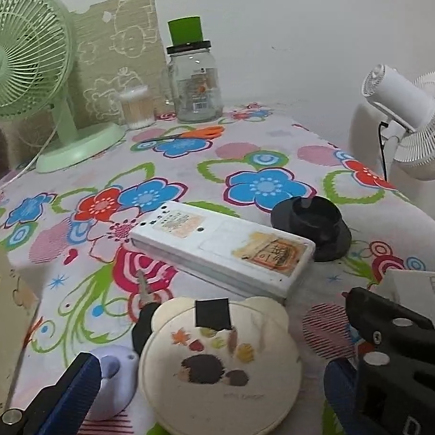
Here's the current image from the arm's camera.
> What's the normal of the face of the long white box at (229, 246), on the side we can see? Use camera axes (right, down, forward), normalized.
x=-0.14, y=-0.81, z=-0.56
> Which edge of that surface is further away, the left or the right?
left
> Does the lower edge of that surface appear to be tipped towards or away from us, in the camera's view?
towards
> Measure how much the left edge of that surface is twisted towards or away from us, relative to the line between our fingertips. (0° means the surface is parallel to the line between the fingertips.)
10° away
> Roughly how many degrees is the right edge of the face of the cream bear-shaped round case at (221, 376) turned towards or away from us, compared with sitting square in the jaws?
4° towards
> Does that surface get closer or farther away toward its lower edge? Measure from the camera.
closer
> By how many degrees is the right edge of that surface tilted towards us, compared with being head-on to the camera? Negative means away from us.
1
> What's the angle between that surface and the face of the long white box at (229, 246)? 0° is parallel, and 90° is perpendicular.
7°
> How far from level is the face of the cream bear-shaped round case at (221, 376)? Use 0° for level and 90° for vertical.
6°
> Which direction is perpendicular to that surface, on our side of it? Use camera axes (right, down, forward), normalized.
x=-0.04, y=-0.79, z=-0.61
